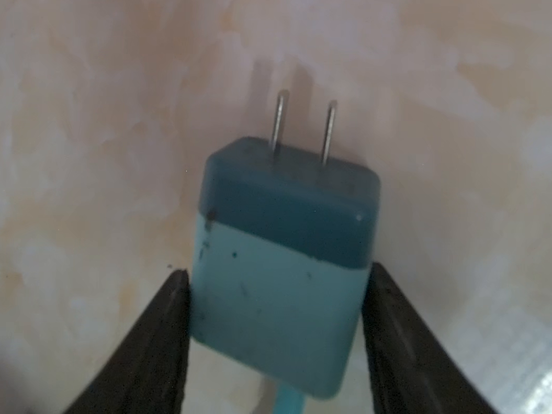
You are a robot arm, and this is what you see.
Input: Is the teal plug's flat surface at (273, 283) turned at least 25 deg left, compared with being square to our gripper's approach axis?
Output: no
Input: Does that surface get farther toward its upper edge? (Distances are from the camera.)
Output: no
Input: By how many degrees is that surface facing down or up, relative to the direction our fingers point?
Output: up by 22 deg
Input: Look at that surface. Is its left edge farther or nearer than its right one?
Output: farther
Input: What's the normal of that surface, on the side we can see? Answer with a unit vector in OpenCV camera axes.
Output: [-0.22, 0.39, -0.90]
